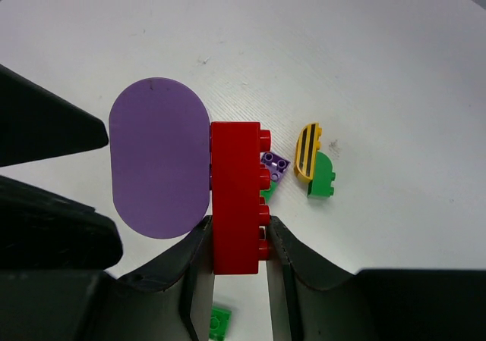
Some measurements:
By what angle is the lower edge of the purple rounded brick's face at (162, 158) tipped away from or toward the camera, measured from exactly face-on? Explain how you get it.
Normal (right, down, forward): (0.03, 0.14, -0.99)
Result: 6 deg away.
